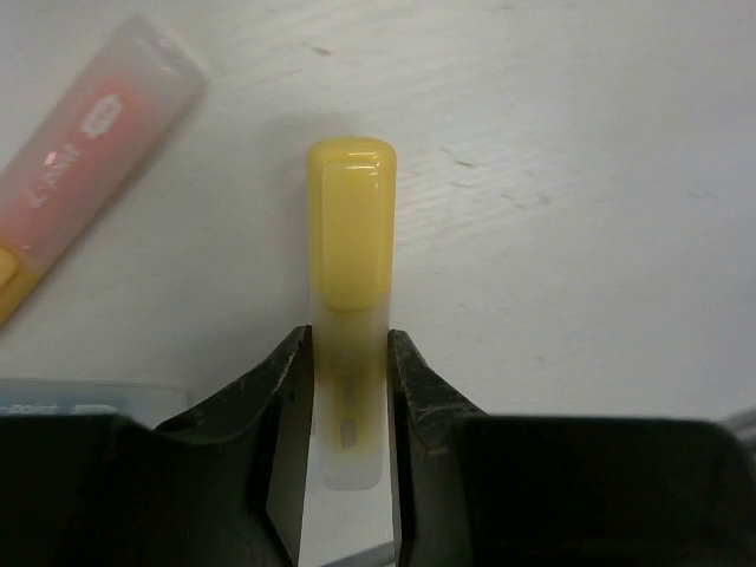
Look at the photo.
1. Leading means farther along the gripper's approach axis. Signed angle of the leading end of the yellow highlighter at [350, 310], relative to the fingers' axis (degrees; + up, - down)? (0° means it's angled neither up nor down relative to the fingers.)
65
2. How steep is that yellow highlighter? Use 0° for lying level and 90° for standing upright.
5 degrees
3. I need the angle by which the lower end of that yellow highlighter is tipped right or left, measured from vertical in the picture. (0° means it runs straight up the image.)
right by 1 degree
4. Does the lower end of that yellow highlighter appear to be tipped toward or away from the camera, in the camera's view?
away
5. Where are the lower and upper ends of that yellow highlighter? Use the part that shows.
[351, 489] and [348, 137]
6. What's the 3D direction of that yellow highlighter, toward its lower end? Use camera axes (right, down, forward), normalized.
[-0.02, 0.90, 0.43]
